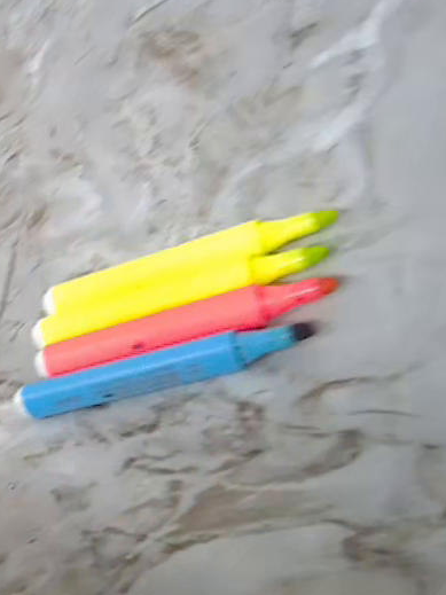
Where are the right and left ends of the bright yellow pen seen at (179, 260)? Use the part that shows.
(336, 212) and (41, 301)

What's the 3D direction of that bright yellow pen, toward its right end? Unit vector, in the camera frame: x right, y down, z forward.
[0.94, -0.22, -0.27]

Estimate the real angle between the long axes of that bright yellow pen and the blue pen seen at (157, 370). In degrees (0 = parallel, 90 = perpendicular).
2°

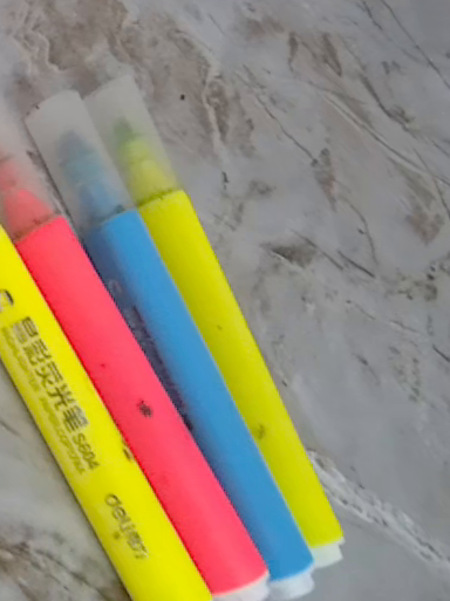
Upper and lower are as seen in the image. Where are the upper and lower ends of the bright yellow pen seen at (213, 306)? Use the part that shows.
(104, 82) and (336, 562)

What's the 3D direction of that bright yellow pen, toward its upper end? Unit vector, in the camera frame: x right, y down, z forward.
[-0.40, -0.91, 0.06]

